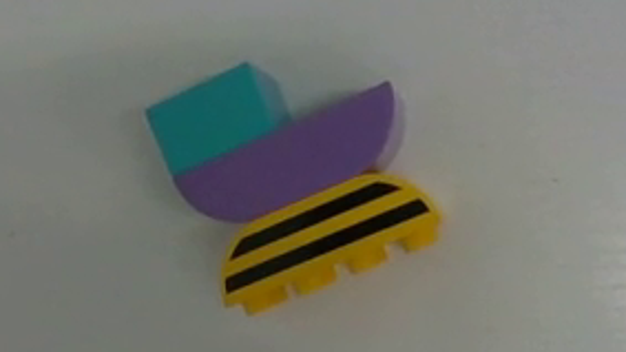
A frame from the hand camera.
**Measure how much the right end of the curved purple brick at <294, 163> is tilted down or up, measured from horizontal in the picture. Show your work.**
Ends: right <403, 115>; left <188, 210>
Result: Up by 24°

